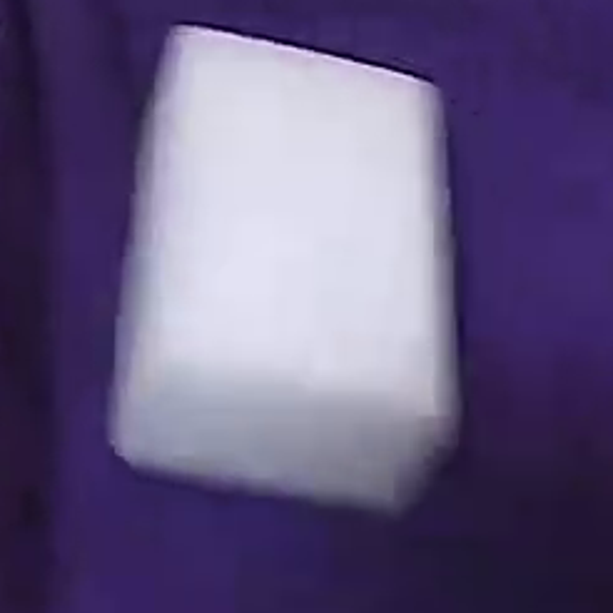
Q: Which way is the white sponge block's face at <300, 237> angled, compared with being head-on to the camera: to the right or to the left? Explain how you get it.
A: Normal (right, down, forward): [0.27, -0.58, -0.77]
Result: right
